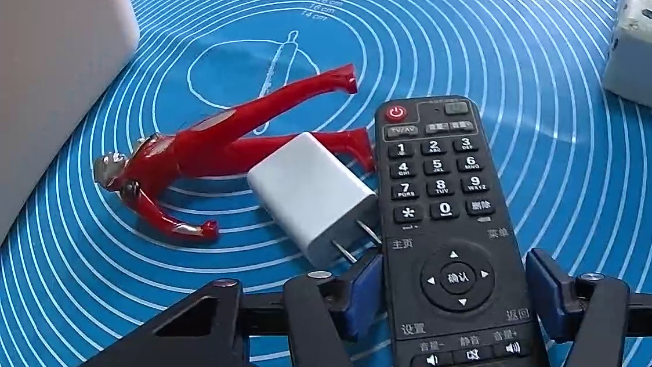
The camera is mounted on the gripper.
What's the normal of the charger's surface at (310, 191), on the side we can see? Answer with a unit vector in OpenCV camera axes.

(-0.21, -0.56, -0.80)

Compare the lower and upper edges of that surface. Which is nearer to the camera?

the lower edge

